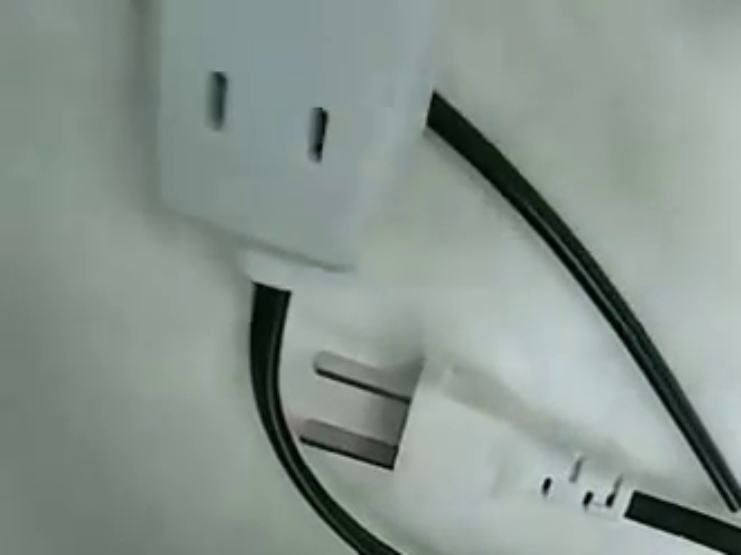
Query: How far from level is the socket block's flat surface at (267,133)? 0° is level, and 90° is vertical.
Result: 5 degrees
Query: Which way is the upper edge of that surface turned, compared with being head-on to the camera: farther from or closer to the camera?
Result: closer to the camera
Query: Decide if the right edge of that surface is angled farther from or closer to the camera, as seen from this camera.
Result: closer to the camera
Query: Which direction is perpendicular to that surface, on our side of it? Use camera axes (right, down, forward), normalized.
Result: x=-0.35, y=0.37, z=-0.86
